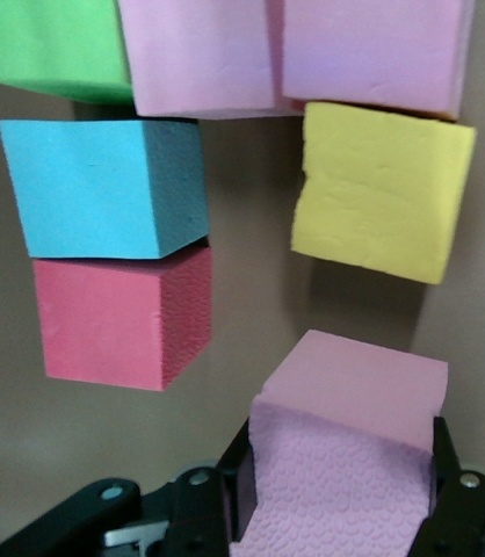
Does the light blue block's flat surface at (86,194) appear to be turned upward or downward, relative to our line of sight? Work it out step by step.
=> Normal (right, down, forward): (-0.30, 0.27, -0.91)
Result: Down.
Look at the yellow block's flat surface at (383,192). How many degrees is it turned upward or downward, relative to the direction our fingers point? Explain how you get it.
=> Normal (right, down, forward): (-0.48, 0.30, -0.83)
Fingers: (0.28, -0.08, 0.96)
Result: Down by 13 deg.
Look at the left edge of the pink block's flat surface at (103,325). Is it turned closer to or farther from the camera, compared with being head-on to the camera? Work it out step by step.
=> Normal (right, down, forward): (-0.30, 0.29, -0.91)
Result: Farther.
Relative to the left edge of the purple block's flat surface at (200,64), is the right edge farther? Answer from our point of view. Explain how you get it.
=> Normal (right, down, forward): (-0.45, 0.30, -0.84)
Result: No.
